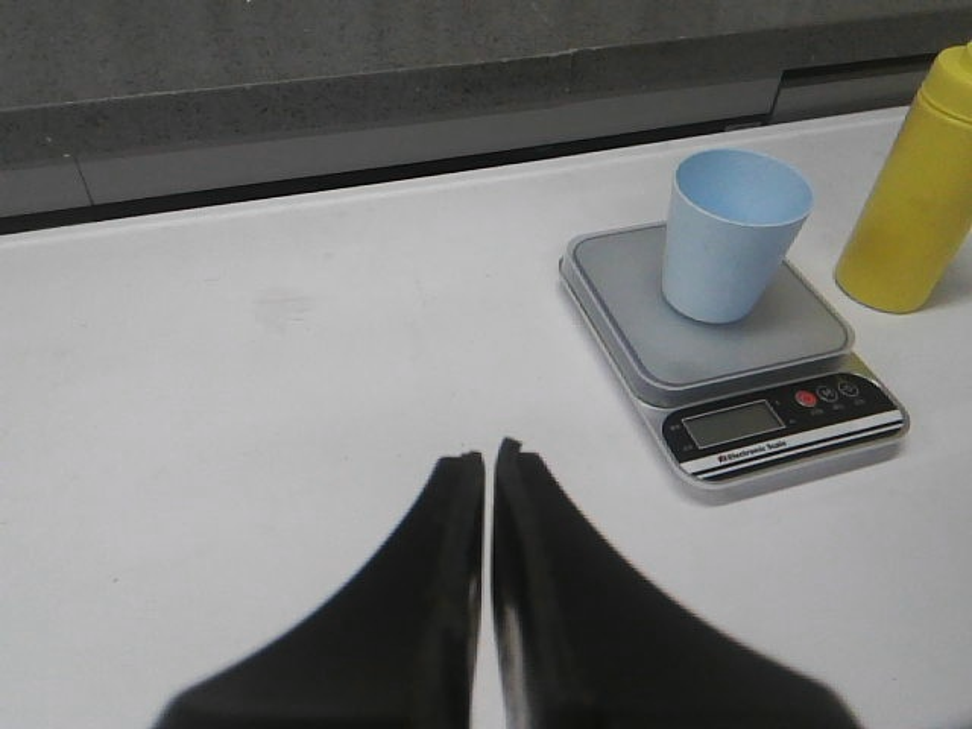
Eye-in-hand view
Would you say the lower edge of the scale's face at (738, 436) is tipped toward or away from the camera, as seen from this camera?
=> toward
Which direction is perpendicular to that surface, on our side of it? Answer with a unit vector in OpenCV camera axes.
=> [0.06, -0.60, -0.80]
